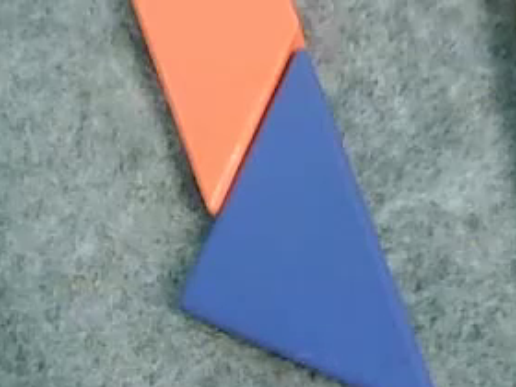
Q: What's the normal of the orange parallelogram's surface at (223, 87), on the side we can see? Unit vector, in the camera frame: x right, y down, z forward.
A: (-0.30, -0.37, -0.88)
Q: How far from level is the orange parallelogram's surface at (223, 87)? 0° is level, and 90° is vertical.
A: 3°.
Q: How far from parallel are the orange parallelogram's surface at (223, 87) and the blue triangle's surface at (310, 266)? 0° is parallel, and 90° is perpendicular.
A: 1°.
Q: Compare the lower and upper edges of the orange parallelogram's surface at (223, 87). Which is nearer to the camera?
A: The lower edge.
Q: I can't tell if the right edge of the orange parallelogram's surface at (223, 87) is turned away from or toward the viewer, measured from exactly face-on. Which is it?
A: Toward the viewer.
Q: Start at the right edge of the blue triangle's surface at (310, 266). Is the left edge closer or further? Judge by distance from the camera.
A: Further.
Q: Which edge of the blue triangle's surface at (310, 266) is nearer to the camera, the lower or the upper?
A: The lower edge.
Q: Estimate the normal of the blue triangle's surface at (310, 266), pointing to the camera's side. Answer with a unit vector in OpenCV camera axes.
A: (-0.29, -0.39, -0.88)
